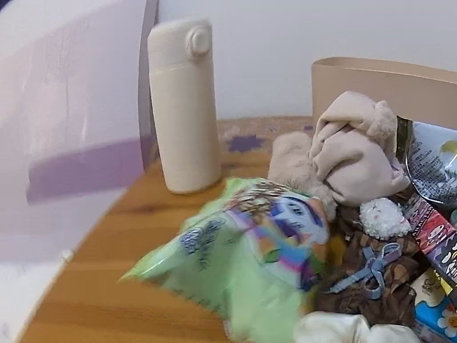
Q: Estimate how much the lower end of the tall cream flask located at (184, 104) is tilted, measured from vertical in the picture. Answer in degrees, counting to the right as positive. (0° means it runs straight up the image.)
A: 5
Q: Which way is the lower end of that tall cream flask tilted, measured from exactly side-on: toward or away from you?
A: away
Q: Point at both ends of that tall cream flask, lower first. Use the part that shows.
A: (195, 191) and (180, 19)
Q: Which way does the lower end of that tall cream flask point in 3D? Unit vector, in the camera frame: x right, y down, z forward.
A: (0.12, 0.90, 0.41)
